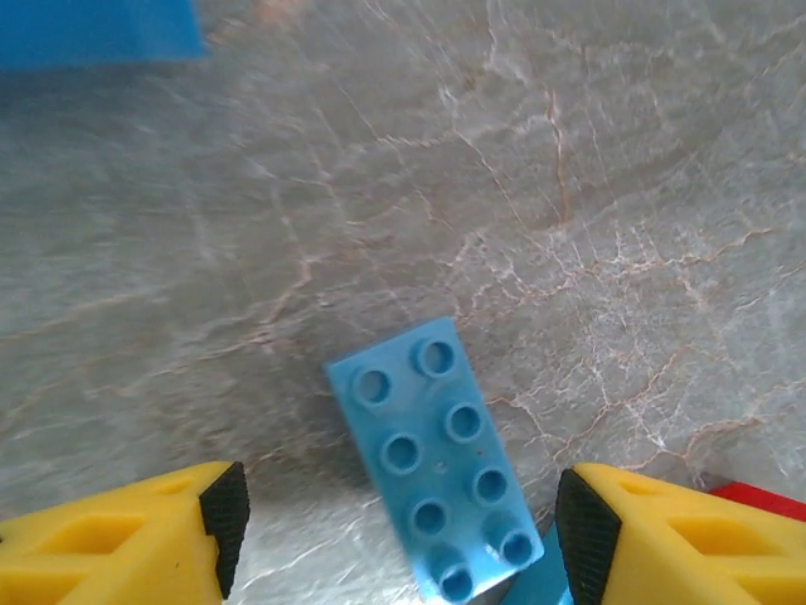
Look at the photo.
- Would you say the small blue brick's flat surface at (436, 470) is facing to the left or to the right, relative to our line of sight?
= right
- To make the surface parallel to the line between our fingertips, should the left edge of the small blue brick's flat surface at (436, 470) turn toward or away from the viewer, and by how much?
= turn it 15 deg away from the viewer
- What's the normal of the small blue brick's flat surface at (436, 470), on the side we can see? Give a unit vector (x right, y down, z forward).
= x=0.24, y=-0.07, z=-0.97
